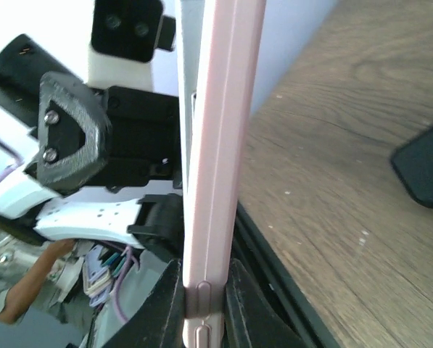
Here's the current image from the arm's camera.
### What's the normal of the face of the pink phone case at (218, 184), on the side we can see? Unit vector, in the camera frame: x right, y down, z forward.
x=0.11, y=0.26, z=-0.96

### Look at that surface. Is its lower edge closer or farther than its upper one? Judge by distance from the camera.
Farther.

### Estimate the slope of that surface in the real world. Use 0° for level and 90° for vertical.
81 degrees.

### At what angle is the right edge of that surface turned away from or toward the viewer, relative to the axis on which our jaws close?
4 degrees away from the viewer.

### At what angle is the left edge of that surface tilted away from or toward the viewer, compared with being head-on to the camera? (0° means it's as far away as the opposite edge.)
7 degrees toward the viewer.

